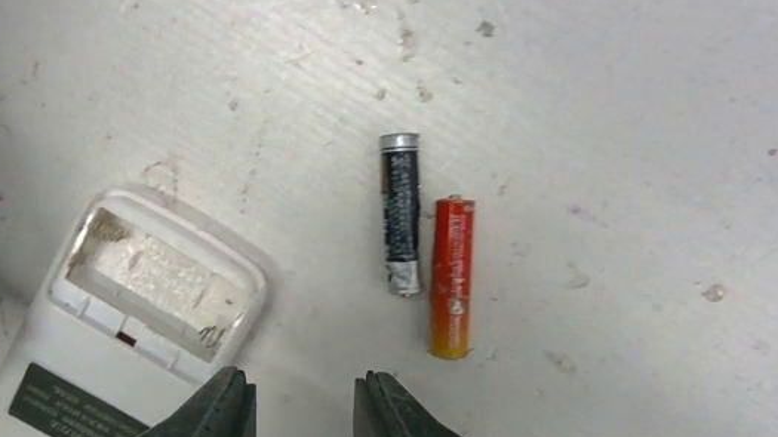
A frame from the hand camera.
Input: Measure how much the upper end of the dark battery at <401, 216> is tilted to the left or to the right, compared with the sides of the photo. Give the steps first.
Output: Ends: upper <399, 133>; lower <403, 297>
Result: 1 deg to the left
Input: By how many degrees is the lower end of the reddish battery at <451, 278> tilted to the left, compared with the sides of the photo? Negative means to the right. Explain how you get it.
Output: Ends: lower <448, 359>; upper <455, 196>
Result: 2
